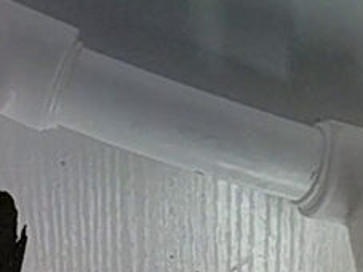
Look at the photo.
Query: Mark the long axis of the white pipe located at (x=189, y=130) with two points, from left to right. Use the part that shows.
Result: (x=64, y=80) and (x=317, y=173)
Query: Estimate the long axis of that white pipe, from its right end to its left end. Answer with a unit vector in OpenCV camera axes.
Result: [-0.93, -0.34, -0.11]
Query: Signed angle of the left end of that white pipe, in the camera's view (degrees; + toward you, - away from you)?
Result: 7
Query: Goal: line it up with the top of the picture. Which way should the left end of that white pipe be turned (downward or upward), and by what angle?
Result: turn it 20 degrees down
